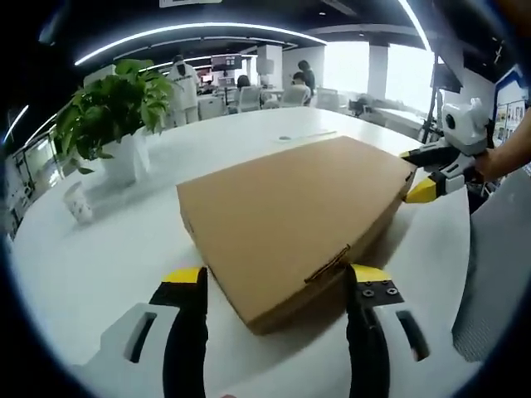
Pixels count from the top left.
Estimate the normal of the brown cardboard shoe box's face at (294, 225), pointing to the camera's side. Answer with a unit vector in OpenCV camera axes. [-0.03, -0.78, -0.62]
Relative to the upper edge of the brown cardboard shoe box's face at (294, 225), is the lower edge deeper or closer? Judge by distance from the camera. Closer.
